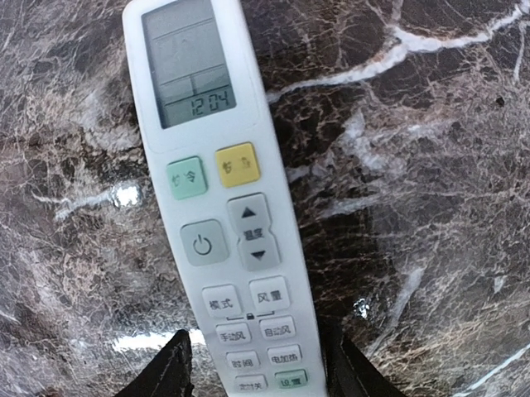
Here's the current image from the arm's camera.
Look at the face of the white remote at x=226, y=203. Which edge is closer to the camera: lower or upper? The upper edge.
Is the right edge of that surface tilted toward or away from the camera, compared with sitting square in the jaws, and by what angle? 5° toward the camera.
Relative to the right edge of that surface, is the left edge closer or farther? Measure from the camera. Farther.
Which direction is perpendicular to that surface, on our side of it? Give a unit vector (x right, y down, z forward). x=-0.07, y=0.13, z=-0.99
